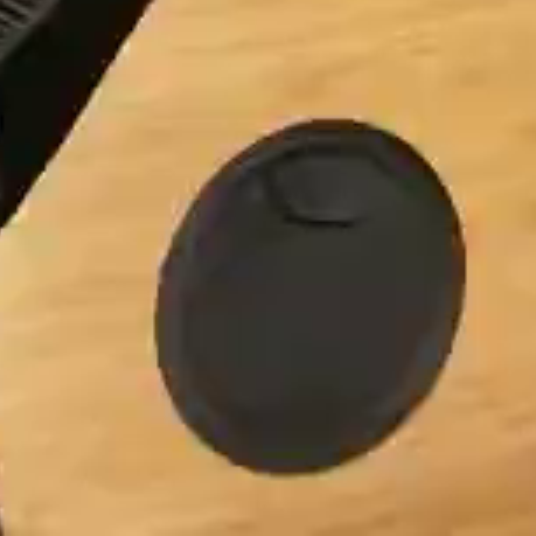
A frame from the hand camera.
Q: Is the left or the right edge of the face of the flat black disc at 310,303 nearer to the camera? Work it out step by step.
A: Normal (right, down, forward): [-0.21, -0.26, -0.94]
Result: Right
